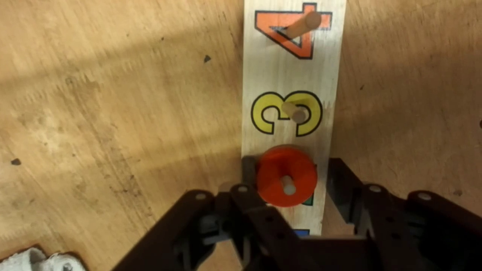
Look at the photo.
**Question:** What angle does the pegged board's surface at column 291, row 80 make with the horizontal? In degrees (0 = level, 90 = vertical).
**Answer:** 1 degree.

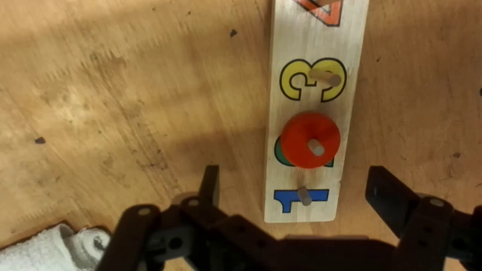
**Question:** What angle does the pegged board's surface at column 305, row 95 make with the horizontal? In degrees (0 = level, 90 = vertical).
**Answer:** 1 degree.

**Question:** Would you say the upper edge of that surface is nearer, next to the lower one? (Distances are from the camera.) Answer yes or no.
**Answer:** Yes.

